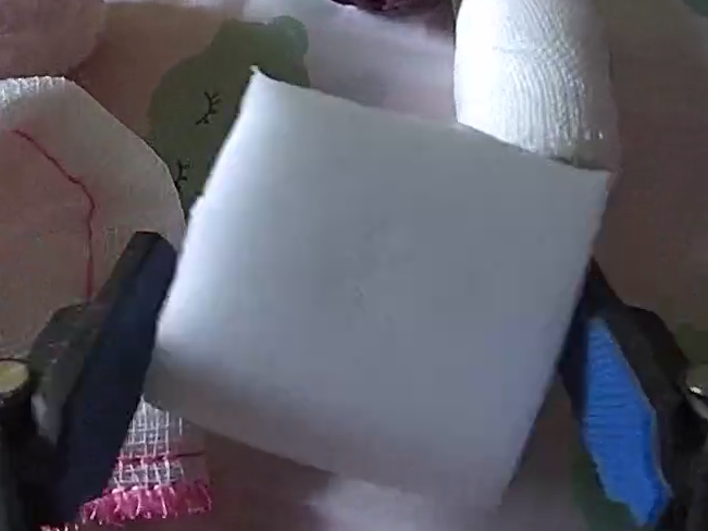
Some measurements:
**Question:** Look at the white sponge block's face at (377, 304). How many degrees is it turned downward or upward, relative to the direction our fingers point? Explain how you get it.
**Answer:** Normal (right, down, forward): x=-0.01, y=-0.01, z=-1.00
Fingers: x=0.00, y=-0.52, z=0.85
Result: 32° upward.

